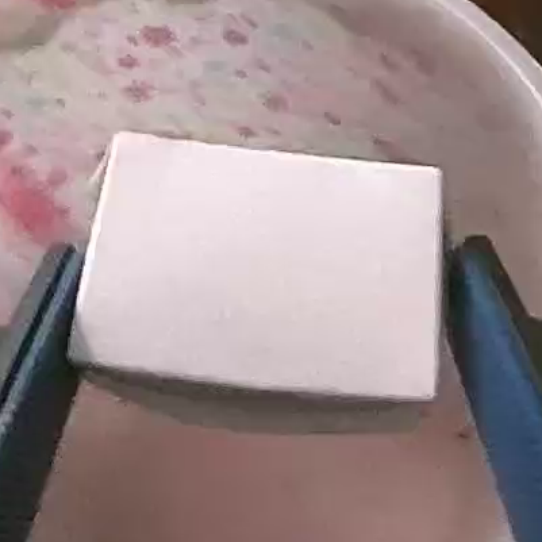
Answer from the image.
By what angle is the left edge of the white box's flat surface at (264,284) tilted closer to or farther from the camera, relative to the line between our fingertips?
1° closer

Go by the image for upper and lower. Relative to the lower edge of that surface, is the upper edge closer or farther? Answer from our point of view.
farther

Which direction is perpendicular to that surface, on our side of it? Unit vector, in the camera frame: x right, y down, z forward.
(0.01, -0.34, -0.94)

